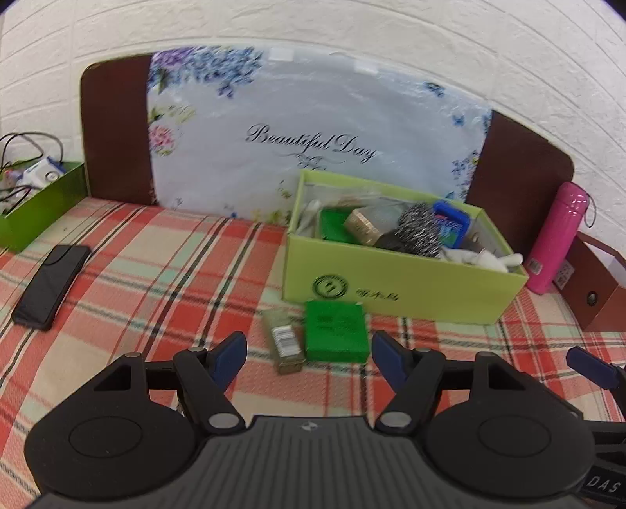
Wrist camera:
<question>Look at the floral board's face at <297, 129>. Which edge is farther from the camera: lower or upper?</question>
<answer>Lower</answer>
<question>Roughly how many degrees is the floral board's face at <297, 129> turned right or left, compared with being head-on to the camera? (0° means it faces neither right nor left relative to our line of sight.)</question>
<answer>Left by 6 degrees</answer>
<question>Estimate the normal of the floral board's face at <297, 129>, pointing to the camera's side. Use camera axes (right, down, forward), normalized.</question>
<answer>[-0.06, 0.58, -0.81]</answer>
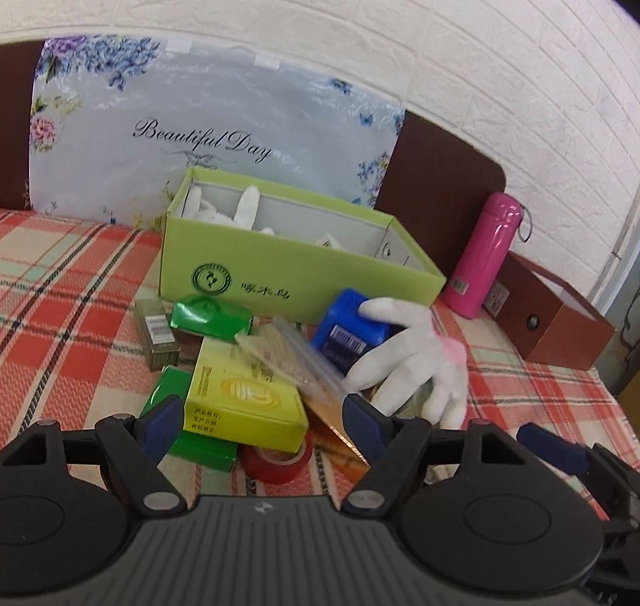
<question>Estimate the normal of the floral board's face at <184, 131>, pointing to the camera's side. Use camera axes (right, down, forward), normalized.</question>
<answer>[0.19, 0.56, -0.81]</answer>
